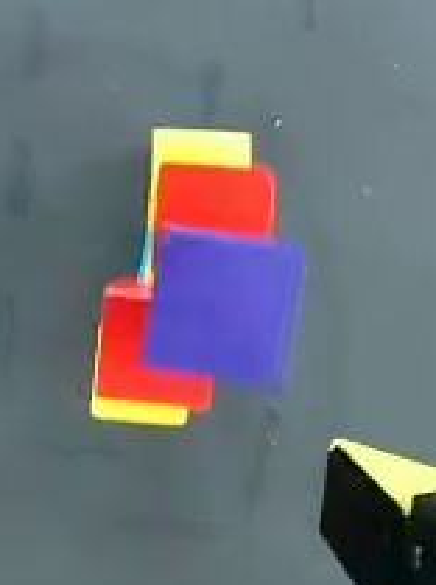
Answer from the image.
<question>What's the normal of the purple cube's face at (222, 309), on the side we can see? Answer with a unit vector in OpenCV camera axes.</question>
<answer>x=0.02, y=0.18, z=-0.98</answer>
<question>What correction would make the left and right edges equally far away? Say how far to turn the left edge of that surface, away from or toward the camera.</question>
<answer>turn it away from the camera by 2 degrees</answer>
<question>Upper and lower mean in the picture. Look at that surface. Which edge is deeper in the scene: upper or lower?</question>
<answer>lower</answer>
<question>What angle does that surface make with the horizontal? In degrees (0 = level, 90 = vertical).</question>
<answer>8 degrees</answer>
